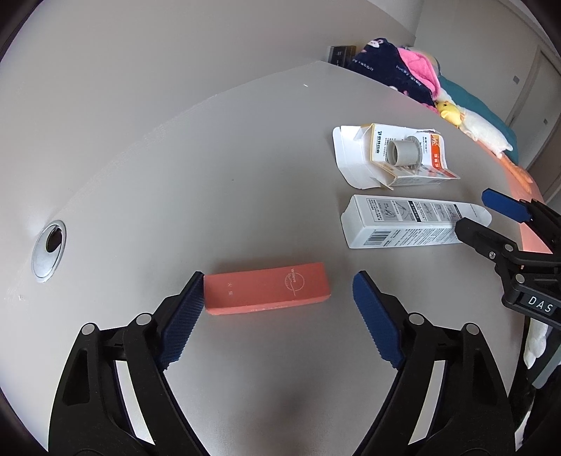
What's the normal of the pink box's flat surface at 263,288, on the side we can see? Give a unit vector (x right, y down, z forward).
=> [0.08, -0.49, -0.87]
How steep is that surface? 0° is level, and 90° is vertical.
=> 1°
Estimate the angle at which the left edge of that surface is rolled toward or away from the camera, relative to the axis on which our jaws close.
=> toward the camera by 4°
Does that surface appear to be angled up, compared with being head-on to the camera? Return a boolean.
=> true
